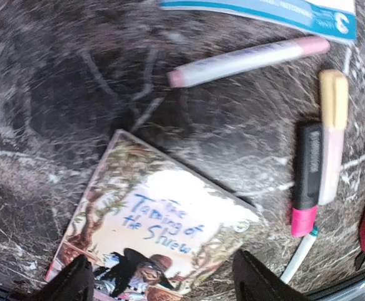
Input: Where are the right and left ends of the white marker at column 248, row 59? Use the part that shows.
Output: column 329, row 43 and column 169, row 82
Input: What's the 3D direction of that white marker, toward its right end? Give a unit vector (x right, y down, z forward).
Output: [0.95, -0.32, 0.02]
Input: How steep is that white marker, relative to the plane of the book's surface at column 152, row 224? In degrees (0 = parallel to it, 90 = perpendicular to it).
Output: 2°
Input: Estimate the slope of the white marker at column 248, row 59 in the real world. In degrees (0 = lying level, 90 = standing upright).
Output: 0°
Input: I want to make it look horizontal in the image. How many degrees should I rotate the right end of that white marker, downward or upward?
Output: turn it 14° down
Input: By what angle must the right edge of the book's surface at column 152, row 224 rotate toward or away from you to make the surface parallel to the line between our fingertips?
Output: turn it 2° away from me
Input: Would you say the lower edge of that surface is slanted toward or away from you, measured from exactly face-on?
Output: away
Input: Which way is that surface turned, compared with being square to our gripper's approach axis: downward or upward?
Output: up
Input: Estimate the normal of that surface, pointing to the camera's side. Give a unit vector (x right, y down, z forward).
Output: [0.06, 0.25, -0.97]
